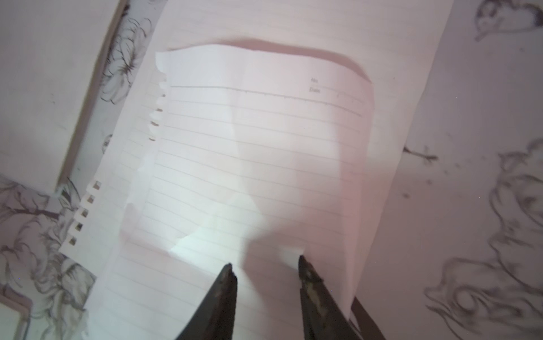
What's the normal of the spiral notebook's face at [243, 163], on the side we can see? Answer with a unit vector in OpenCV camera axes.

[-0.18, -0.12, -0.98]

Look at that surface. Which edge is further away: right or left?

Left.

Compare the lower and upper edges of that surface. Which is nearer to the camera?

Lower.

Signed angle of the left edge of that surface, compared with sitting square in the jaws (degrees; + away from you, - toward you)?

12

